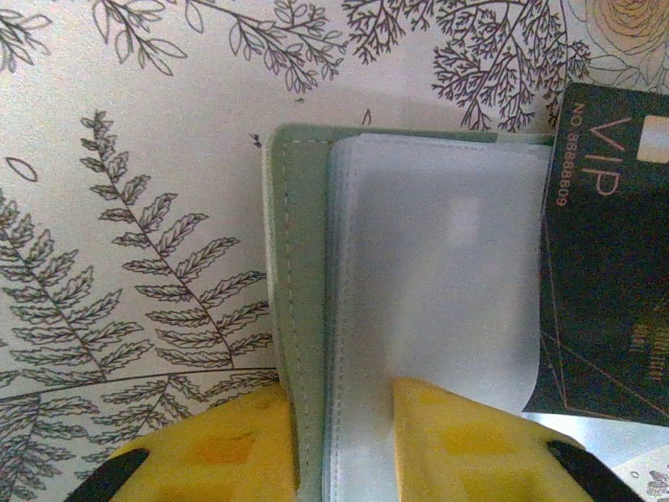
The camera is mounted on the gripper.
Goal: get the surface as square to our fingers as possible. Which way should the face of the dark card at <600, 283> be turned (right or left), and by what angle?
turn it left by 4 deg
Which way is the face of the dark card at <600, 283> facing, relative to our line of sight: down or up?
down
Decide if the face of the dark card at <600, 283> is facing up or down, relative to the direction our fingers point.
up
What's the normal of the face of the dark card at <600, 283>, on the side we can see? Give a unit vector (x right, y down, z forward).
(0.04, 0.13, -0.99)
